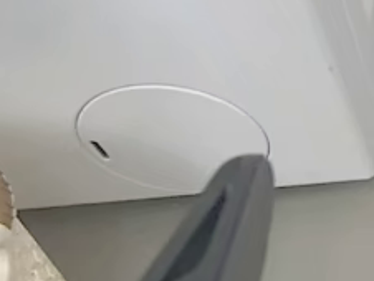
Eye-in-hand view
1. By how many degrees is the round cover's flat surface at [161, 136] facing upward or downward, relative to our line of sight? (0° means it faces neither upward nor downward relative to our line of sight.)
downward by 57 deg
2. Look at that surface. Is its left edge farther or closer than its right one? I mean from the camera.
farther
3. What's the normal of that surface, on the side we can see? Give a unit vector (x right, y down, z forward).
x=-0.18, y=0.83, z=-0.53
